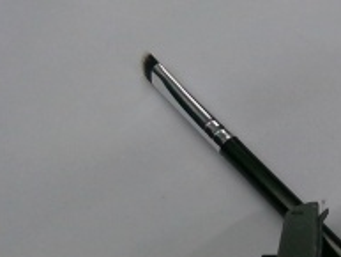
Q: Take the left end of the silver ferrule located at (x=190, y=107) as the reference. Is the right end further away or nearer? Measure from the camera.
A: nearer
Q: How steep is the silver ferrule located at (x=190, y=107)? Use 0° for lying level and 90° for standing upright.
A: 1 degree
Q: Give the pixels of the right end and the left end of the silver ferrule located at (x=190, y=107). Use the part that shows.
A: (x=225, y=142) and (x=151, y=69)
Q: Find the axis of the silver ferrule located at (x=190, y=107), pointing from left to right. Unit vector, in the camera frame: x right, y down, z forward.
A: x=0.53, y=0.57, z=-0.63
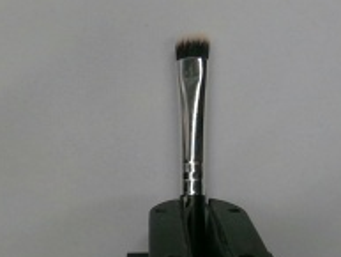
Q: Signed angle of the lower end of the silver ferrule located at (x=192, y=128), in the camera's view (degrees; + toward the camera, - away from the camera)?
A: 18
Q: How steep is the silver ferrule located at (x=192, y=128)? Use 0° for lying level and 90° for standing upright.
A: 1 degree
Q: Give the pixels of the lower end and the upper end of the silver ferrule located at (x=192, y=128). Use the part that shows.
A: (x=192, y=195) and (x=192, y=57)
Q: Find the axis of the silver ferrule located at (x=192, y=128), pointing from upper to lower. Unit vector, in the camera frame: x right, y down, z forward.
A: x=0.00, y=0.95, z=-0.30
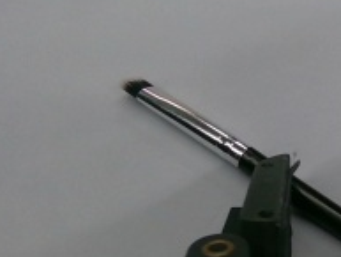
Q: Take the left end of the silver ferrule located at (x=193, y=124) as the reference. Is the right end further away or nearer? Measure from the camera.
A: nearer
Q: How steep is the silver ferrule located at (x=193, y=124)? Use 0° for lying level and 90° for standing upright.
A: 2 degrees
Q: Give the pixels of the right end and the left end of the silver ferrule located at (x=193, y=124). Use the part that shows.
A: (x=242, y=156) and (x=140, y=89)
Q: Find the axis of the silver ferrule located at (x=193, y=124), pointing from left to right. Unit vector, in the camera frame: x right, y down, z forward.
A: x=0.73, y=0.50, z=-0.48
